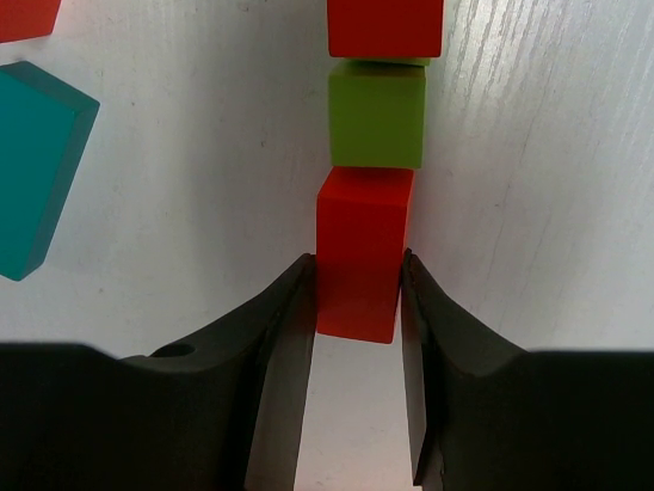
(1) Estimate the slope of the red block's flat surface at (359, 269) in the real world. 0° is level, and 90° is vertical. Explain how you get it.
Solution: Normal (right, down, forward): [-0.21, 0.48, -0.85]
Up: [-0.16, 0.50, -0.85]
Result: 3 deg
